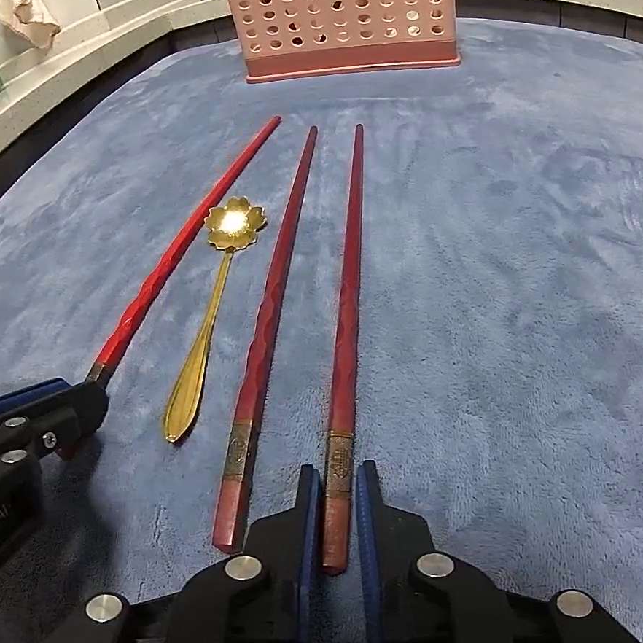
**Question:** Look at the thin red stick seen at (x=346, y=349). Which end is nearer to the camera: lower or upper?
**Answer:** lower

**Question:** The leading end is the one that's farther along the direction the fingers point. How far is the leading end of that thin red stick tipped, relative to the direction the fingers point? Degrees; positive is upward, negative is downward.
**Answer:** 40

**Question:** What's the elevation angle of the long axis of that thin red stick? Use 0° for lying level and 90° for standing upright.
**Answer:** 1°

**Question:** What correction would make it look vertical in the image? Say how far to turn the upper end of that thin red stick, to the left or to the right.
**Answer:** turn it 4° left

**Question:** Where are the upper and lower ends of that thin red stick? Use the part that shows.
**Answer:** (x=359, y=125) and (x=331, y=574)

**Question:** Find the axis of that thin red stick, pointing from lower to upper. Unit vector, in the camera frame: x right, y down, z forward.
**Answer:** (0.08, -0.76, 0.65)

